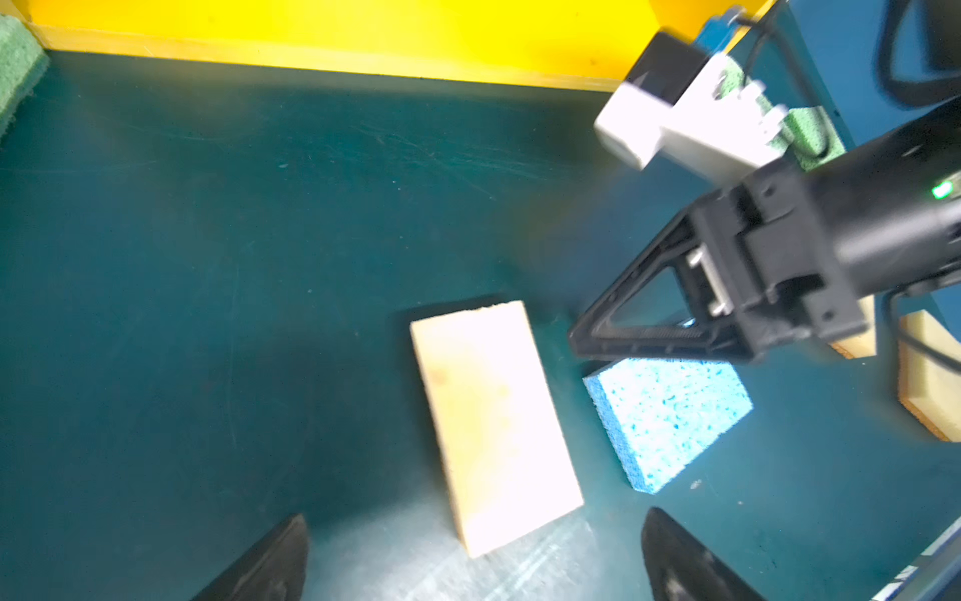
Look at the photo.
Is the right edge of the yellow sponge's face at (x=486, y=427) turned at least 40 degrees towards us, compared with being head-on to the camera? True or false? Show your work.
Normal (right, down, forward): x=0.31, y=-0.31, z=-0.90
Result: False
